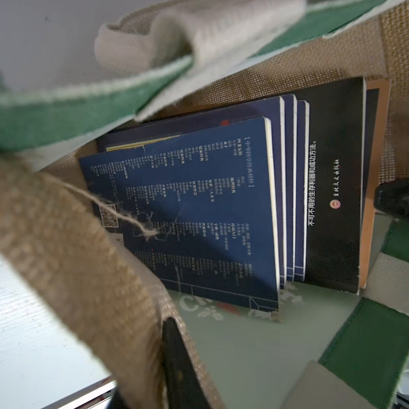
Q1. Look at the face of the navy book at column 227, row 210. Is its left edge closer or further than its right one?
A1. further

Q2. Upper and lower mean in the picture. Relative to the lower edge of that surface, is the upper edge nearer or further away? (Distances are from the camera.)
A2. nearer

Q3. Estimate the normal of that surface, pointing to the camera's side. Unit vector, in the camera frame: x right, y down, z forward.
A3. x=-0.34, y=0.34, z=-0.88

